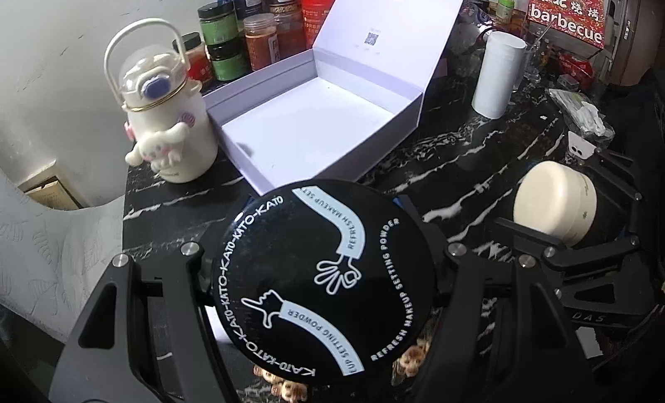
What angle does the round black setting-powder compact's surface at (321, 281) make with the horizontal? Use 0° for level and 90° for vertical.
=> 8 degrees
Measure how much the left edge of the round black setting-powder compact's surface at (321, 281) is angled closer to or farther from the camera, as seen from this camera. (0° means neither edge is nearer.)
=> 2 degrees farther
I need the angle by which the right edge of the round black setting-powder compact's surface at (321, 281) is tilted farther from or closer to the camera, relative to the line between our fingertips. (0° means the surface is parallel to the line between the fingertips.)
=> 2 degrees closer
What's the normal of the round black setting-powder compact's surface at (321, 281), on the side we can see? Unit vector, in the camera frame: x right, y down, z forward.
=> x=0.01, y=-0.42, z=-0.91
